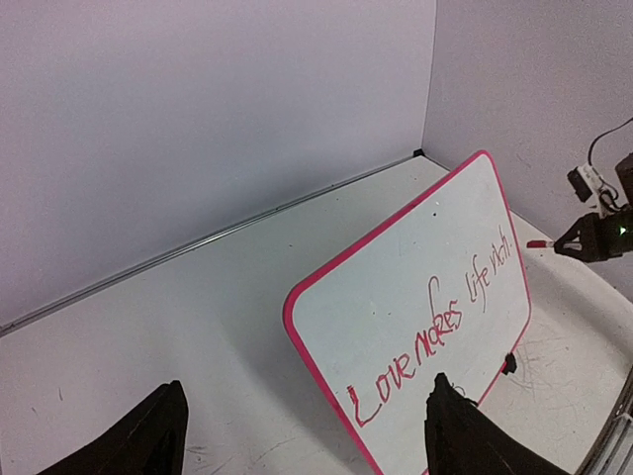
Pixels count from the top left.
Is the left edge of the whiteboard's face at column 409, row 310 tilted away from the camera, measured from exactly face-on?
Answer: nope
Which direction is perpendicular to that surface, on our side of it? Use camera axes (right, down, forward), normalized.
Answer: (0.53, -0.05, -0.84)
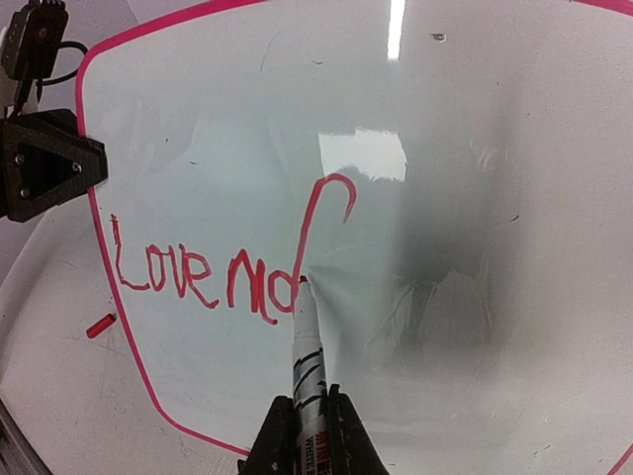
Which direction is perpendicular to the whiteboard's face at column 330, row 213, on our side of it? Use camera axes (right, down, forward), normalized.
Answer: (-0.30, 0.35, -0.89)
